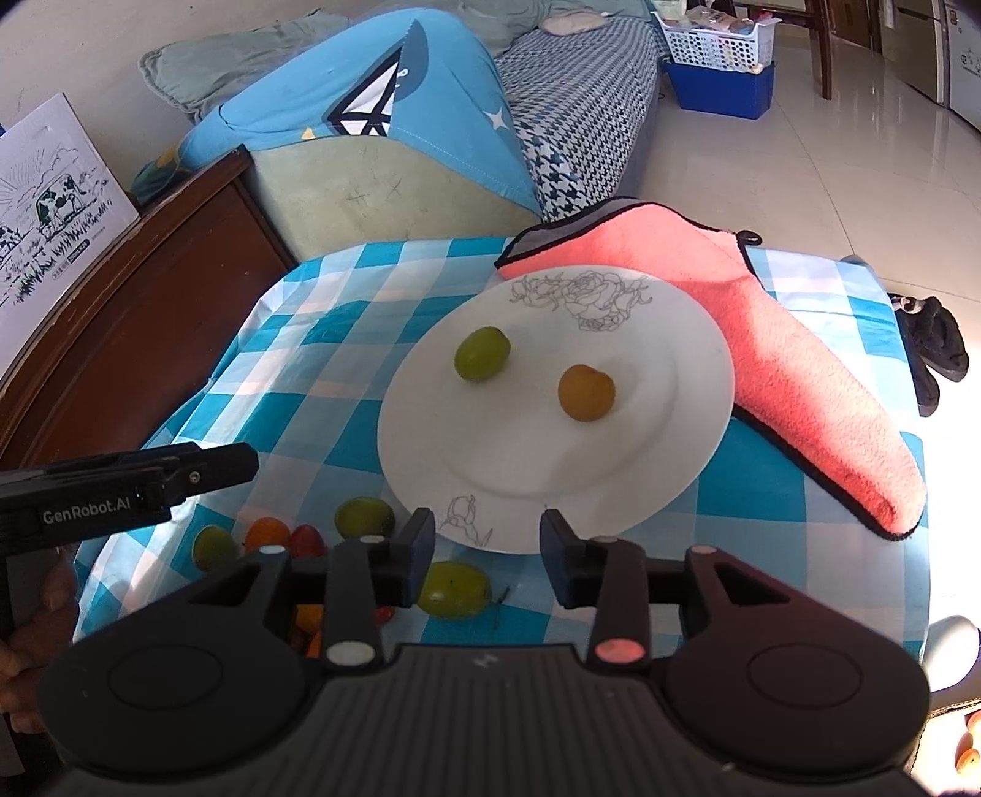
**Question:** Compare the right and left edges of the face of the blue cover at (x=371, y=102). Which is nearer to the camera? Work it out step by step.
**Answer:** Normal (right, down, forward): [-0.33, 0.72, -0.61]
Result: the right edge

